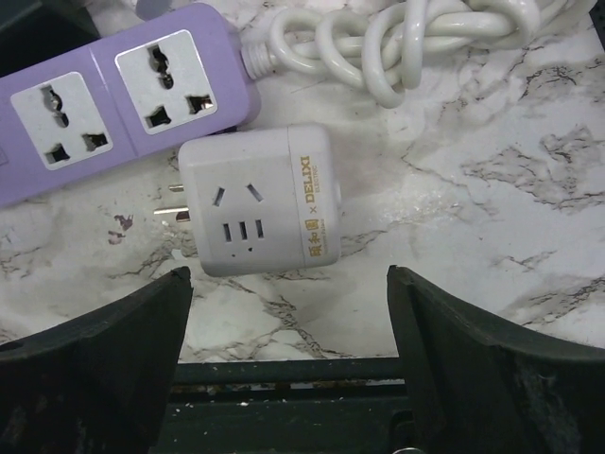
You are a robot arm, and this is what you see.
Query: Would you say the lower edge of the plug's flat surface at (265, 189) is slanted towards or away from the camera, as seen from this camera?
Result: Away from the camera
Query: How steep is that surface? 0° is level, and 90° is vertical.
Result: 3°
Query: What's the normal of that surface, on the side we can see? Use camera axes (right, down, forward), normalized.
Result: (-0.04, 0.27, -0.96)
